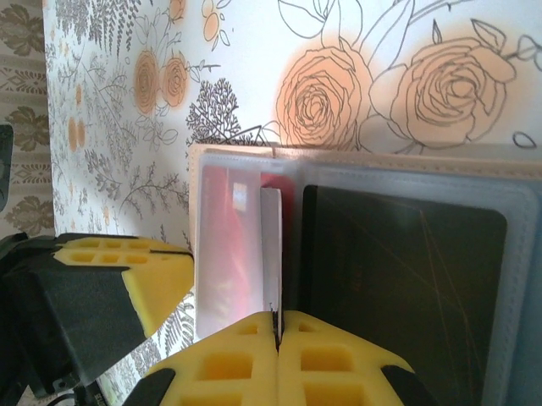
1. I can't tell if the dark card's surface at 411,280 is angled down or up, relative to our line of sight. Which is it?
Down.
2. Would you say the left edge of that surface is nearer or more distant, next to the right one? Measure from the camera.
More distant.
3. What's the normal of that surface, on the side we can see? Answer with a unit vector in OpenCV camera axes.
x=-0.75, y=0.09, z=-0.66
